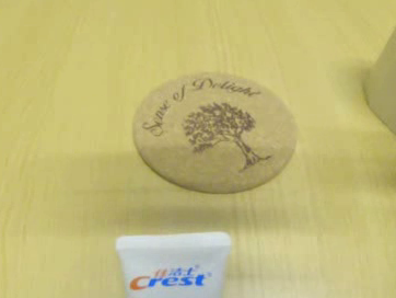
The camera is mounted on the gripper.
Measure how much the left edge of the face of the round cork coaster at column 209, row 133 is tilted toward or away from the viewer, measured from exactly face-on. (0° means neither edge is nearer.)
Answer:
Toward by 5°.
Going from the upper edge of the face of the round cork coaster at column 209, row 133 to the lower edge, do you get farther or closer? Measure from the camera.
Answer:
Closer.
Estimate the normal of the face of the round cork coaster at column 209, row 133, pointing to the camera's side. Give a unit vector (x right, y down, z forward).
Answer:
x=0.04, y=-0.54, z=-0.84
